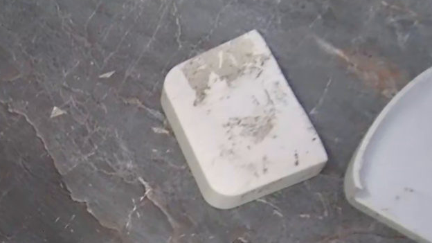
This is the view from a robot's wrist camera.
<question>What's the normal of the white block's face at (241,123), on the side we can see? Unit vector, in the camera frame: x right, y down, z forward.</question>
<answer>(0.12, -0.54, -0.83)</answer>
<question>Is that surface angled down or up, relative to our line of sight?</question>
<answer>up</answer>
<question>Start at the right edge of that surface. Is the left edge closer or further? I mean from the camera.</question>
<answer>closer</answer>
